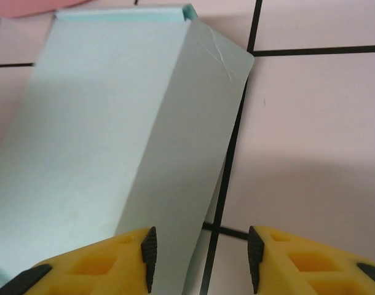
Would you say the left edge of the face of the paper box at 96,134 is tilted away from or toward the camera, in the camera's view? away
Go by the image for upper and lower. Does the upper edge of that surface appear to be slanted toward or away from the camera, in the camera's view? away
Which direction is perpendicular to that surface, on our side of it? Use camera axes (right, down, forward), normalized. (-0.40, -0.26, -0.88)
